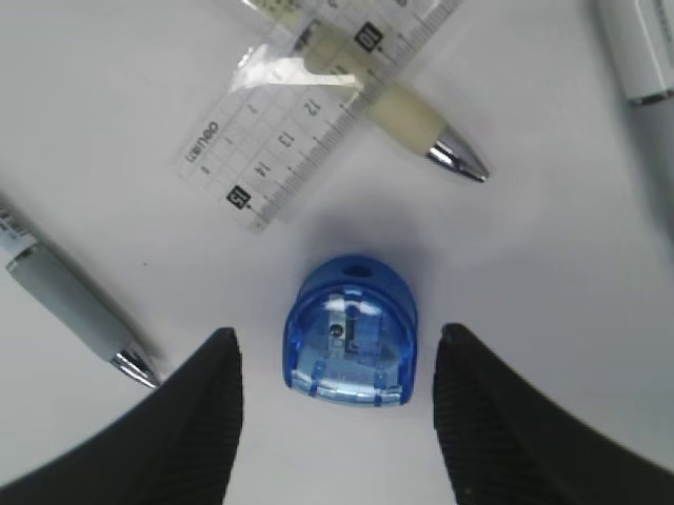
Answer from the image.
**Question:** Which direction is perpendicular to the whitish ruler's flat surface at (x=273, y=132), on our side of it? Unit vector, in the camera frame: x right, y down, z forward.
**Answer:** x=-0.13, y=0.36, z=-0.92

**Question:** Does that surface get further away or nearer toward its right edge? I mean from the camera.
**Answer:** Nearer

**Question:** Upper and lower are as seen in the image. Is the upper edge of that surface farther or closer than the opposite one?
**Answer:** Closer

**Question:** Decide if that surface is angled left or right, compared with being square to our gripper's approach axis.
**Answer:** Left

